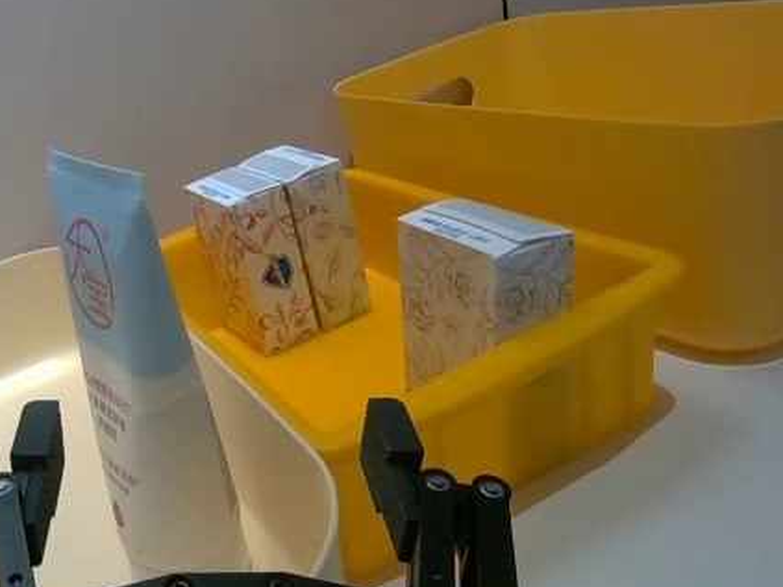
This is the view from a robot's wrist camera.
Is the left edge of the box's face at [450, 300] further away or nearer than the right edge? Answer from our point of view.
further away

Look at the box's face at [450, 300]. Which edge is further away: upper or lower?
the lower edge

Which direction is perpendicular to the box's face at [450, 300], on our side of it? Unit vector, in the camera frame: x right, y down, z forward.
[-0.82, 0.32, -0.48]

